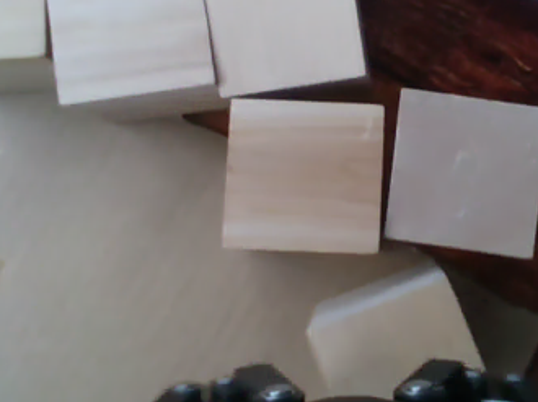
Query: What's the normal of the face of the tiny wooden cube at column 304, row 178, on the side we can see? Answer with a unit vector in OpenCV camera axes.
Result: x=-0.14, y=-0.03, z=-0.99
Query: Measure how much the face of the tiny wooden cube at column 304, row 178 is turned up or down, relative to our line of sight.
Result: 4° up.
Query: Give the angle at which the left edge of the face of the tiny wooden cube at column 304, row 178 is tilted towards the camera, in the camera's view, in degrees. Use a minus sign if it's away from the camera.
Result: -5
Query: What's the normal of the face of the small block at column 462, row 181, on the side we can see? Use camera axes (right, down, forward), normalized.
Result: x=-0.16, y=0.04, z=-0.99
